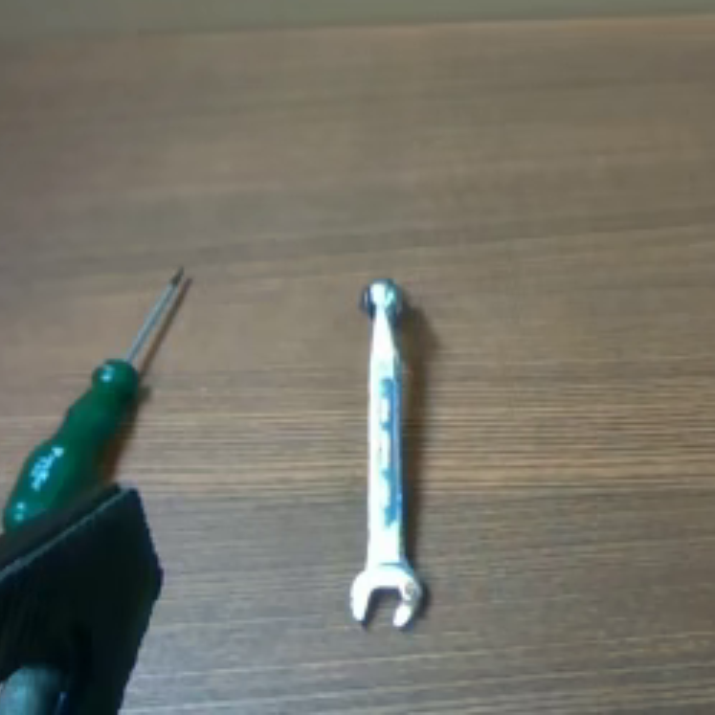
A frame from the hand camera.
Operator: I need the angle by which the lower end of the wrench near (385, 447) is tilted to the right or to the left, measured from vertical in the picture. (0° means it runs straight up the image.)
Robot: 0 degrees.
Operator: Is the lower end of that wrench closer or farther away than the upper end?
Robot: Closer.
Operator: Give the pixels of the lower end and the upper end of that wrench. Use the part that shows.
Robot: (385, 629) and (384, 280)
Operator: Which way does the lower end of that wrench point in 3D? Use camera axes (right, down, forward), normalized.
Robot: x=0.00, y=0.79, z=-0.61
